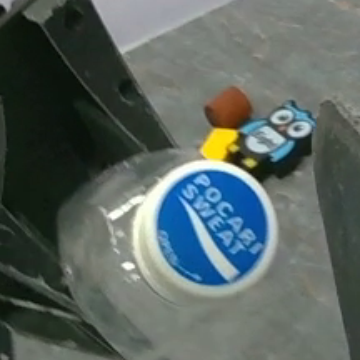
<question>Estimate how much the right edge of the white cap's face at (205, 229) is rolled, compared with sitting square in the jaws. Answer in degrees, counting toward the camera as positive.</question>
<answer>-5</answer>
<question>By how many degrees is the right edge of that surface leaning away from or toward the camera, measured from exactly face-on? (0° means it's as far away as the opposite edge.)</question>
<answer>8 deg away</answer>
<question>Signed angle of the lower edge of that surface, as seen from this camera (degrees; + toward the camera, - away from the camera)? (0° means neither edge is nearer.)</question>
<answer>6</answer>
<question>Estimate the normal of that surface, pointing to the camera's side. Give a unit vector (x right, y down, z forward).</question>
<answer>x=0.10, y=-0.17, z=-0.98</answer>
